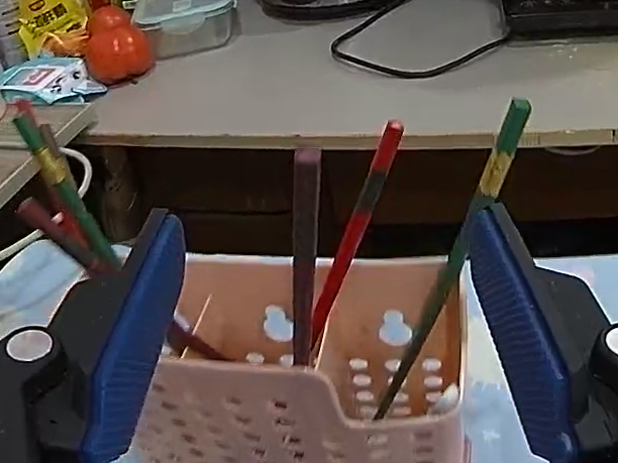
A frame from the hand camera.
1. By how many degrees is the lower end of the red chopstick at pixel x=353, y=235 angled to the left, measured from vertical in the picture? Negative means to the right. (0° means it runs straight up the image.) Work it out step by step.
Ends: lower x=306, y=347; upper x=398, y=121
Result: 22
